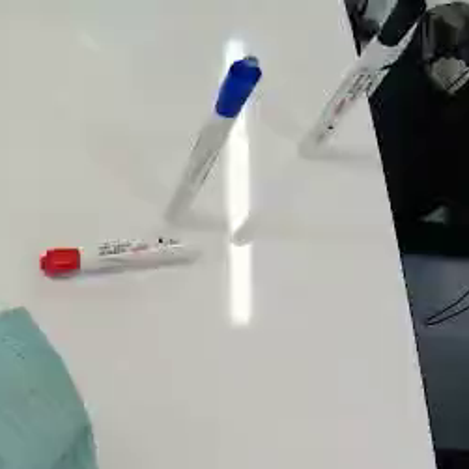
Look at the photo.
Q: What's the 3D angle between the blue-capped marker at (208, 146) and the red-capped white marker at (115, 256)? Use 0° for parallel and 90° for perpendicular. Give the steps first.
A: Ends: lower (171, 222); upper (251, 56)
Axis, upper to lower (right, down, forward): x=-0.38, y=0.59, z=0.72
Other ends: right (197, 246); left (40, 265)
Other axis, left to right: x=0.88, y=-0.01, z=0.48
Result: 89°.
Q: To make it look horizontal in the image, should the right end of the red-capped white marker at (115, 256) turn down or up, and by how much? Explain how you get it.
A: Ends: right (197, 246); left (40, 265)
Result: Turn it down by 7°.
